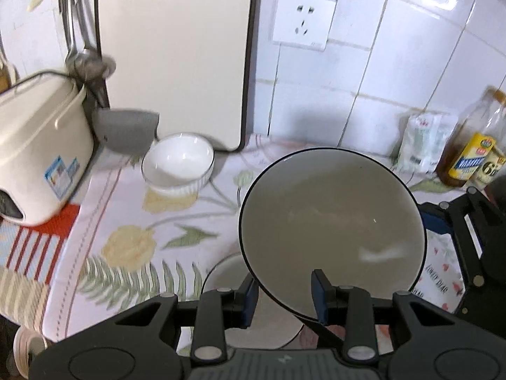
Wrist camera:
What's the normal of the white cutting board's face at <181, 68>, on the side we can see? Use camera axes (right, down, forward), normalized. x=-0.09, y=0.66, z=-0.74
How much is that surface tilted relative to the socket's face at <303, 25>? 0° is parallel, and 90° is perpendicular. 8°
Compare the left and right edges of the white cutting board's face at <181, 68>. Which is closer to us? the right edge
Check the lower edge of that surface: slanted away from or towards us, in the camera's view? away from us
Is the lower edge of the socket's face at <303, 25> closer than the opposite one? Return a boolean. false
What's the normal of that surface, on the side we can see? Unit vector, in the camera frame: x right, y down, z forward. x=-0.07, y=0.76, z=-0.65
